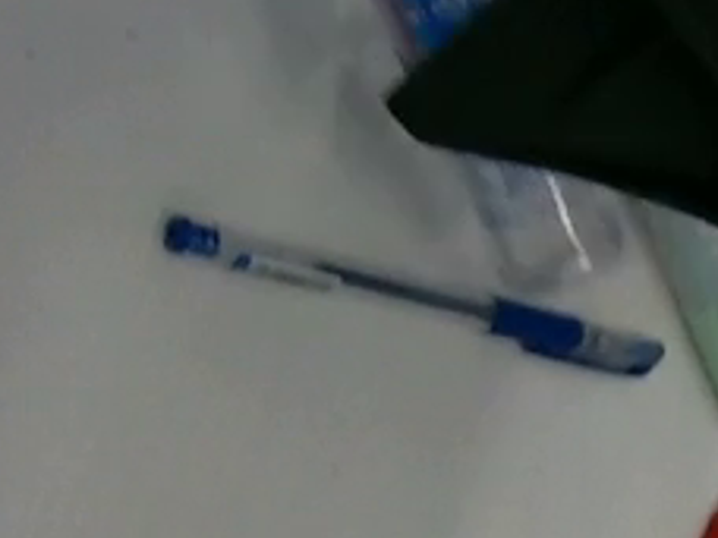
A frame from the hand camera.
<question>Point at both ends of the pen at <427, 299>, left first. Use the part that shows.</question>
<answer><163, 228> and <660, 361></answer>
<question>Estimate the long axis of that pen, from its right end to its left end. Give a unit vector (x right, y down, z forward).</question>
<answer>(-0.83, -0.21, -0.51)</answer>
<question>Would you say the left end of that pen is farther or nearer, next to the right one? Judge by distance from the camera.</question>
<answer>Nearer.</answer>
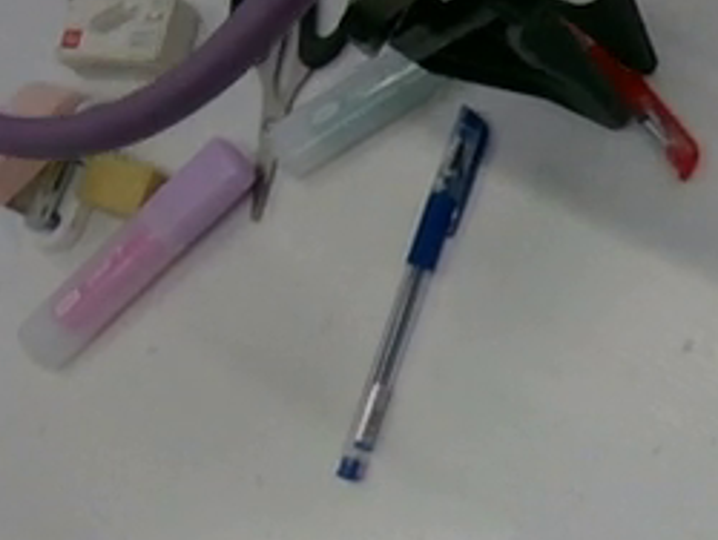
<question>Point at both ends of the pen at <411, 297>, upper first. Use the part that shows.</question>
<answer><478, 112> and <345, 480></answer>
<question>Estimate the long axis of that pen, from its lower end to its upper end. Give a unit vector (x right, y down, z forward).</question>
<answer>(0.35, -0.93, 0.11)</answer>
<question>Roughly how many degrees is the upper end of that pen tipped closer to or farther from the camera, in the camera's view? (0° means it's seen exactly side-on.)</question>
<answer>6° farther.</answer>
